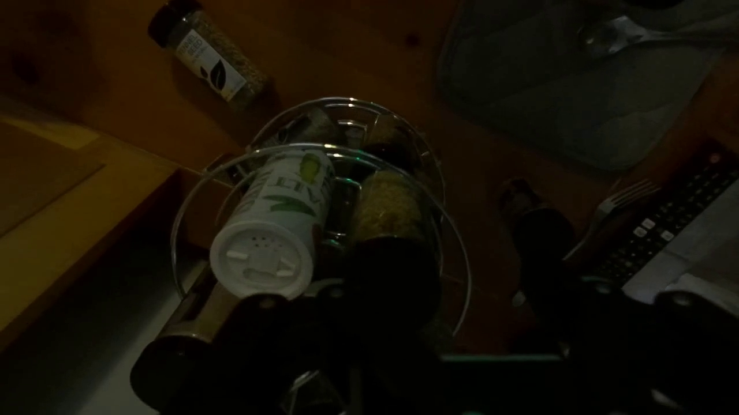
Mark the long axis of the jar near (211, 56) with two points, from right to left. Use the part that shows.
(257, 97) and (160, 9)
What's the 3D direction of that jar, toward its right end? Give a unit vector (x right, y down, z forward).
x=0.70, y=0.64, z=0.31
